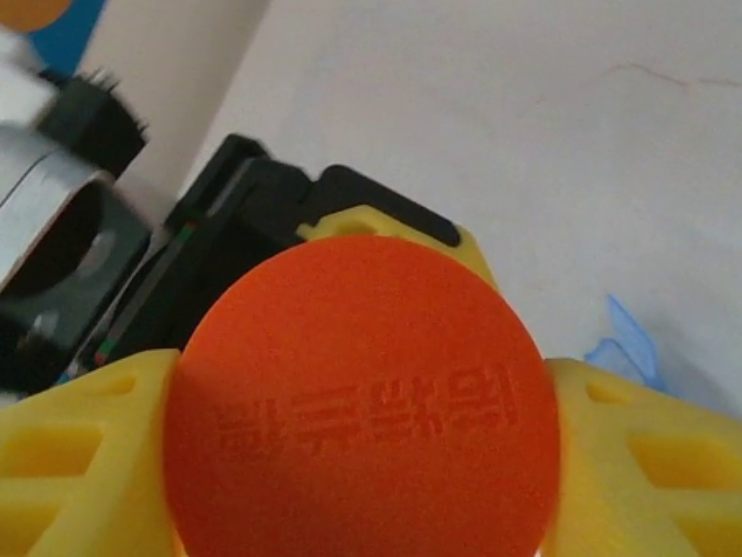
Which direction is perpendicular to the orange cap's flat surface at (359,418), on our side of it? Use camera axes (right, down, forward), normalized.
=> x=0.00, y=-0.22, z=-0.98
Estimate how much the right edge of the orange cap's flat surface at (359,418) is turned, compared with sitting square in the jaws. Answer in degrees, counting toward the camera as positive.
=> 1
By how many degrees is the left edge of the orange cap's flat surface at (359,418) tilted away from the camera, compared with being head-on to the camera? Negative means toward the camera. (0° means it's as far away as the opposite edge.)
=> 1
